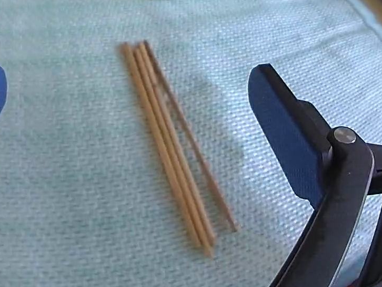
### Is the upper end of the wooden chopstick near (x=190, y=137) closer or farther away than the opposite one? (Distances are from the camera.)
Farther away.

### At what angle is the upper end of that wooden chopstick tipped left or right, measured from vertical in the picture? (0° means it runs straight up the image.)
26 degrees left.

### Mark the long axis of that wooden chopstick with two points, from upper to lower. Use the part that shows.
(x=144, y=41) and (x=235, y=230)

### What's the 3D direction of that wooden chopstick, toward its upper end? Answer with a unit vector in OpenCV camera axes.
(-0.40, -0.86, 0.32)

